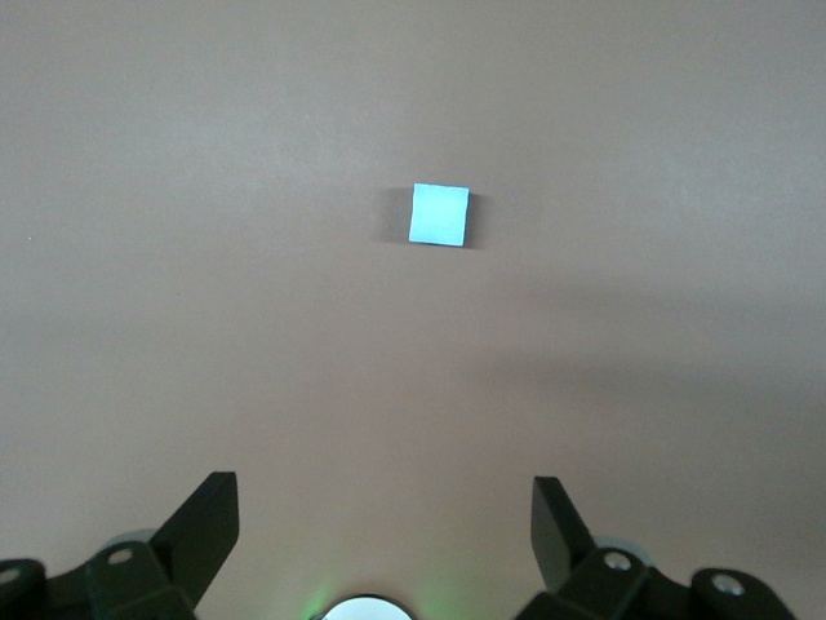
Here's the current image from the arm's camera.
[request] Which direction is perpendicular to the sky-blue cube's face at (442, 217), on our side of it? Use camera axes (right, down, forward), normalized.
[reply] (-0.04, 0.19, -0.98)
